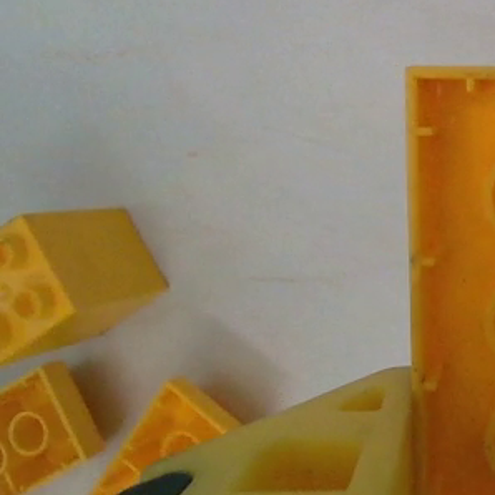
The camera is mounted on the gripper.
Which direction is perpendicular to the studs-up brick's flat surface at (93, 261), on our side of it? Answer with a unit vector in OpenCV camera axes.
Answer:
(0.72, -0.49, -0.49)
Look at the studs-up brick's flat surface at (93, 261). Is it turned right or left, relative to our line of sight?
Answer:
right
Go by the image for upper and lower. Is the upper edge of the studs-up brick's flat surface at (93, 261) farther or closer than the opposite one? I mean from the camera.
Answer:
farther
